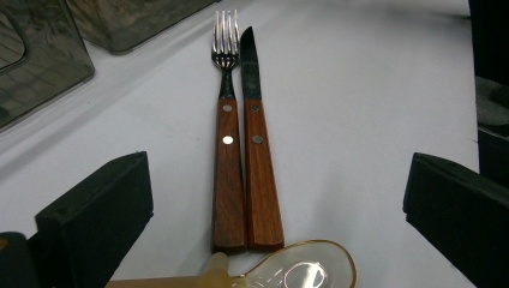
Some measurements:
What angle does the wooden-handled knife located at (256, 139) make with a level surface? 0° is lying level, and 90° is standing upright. 3 degrees
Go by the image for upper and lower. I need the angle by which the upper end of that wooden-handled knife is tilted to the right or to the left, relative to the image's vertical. Left by 5 degrees
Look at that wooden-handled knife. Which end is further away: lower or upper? Upper
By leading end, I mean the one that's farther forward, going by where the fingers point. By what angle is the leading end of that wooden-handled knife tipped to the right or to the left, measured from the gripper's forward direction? Left by 4 degrees
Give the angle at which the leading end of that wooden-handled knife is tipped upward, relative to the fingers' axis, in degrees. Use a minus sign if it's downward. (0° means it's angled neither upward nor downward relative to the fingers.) 31
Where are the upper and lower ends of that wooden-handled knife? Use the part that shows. (246, 27) and (266, 250)
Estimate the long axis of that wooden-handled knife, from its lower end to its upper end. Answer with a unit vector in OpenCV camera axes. (-0.06, -0.75, 0.66)
